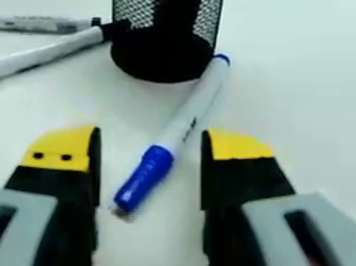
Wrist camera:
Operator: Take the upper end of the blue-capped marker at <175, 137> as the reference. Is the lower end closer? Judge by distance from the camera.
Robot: Yes.
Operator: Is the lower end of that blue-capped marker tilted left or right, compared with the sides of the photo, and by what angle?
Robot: 35 degrees left.
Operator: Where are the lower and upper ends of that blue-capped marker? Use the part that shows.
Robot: <117, 212> and <227, 56>
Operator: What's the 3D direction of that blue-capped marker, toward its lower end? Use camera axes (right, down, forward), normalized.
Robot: [-0.42, 0.63, -0.65]
